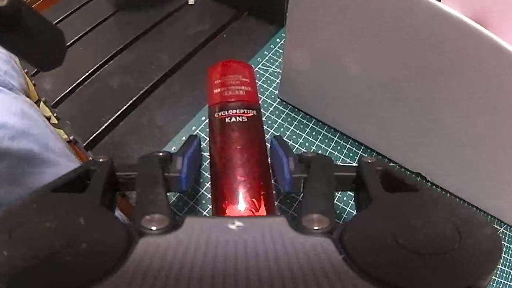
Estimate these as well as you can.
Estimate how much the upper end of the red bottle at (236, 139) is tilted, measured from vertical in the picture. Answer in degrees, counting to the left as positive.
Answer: 5
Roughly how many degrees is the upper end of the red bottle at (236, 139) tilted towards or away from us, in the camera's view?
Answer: Away by 29 degrees
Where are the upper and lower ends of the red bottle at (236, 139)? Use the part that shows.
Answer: (229, 60) and (243, 218)
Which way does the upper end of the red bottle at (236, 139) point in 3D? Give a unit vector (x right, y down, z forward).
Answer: (-0.12, -0.90, 0.42)
